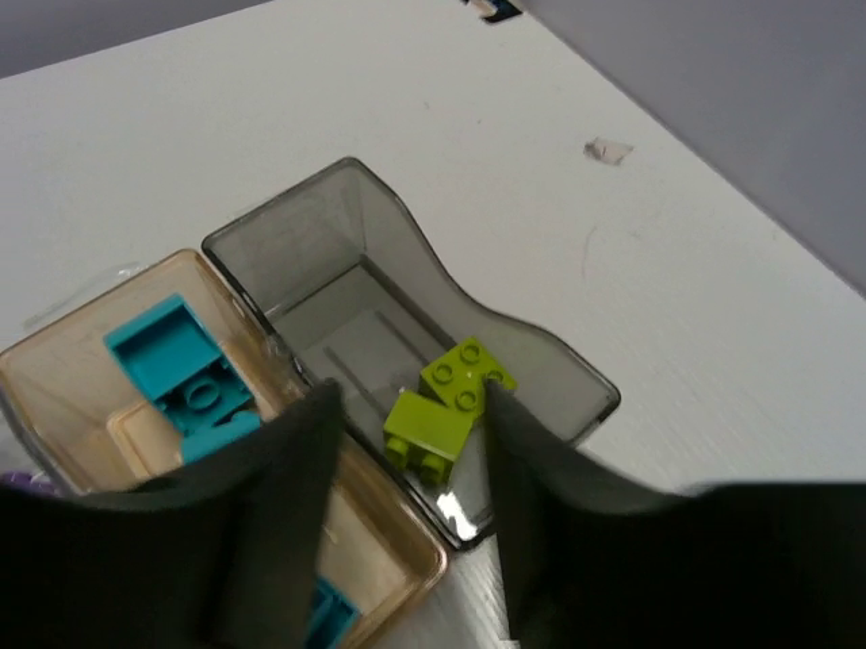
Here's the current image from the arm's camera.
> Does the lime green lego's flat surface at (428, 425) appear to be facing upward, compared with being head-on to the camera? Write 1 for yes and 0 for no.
1
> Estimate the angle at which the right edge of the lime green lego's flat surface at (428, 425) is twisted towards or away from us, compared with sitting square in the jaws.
Away by 6°.
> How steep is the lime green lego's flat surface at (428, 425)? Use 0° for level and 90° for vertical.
7°.
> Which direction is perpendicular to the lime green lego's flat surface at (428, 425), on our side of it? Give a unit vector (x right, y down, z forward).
[0.11, -0.58, -0.80]
